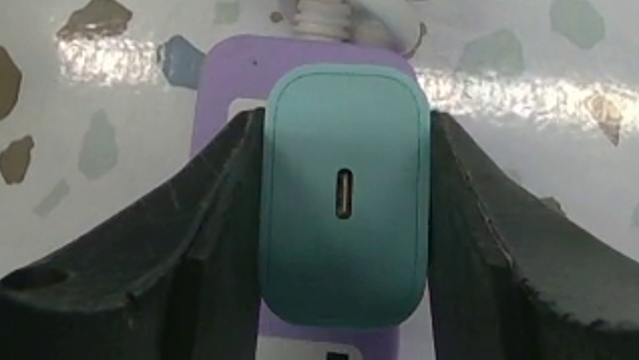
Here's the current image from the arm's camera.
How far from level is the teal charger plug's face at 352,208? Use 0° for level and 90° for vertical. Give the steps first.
Normal (right, down, forward): (0.02, 0.16, -0.99)
Up: (-0.05, 0.01, -1.00)
Result: 9 degrees

